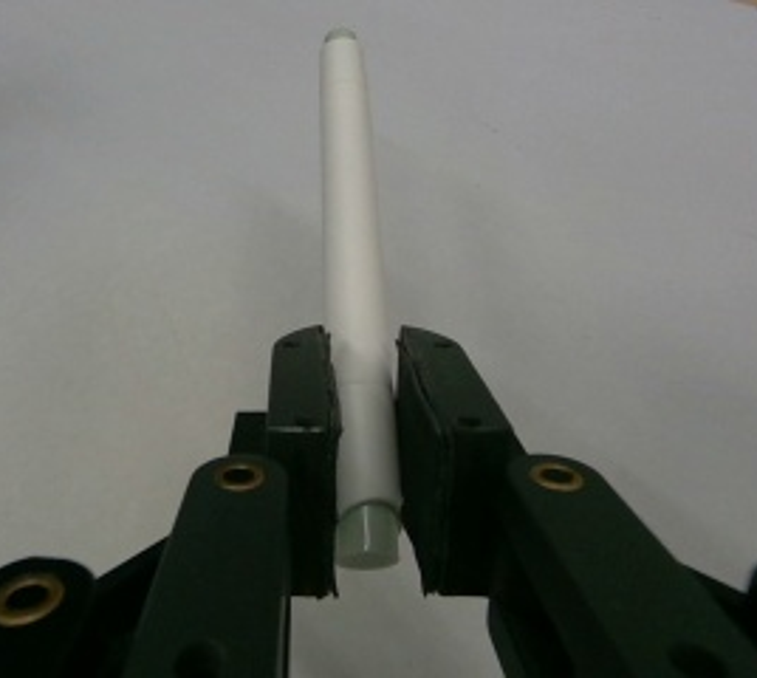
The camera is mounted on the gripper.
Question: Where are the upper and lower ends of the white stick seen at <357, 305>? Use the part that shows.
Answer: <340, 29> and <373, 569>

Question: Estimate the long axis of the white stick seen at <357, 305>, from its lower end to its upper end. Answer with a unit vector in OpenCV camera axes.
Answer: x=-0.07, y=-0.84, z=0.54

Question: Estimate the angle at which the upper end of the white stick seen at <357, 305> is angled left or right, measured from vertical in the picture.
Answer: 3° left.

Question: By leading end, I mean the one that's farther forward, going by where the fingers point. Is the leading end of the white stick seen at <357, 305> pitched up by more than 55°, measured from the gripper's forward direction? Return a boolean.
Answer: False

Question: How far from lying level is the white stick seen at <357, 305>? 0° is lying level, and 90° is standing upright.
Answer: 7°.

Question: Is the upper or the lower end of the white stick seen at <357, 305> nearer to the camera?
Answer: The lower end.

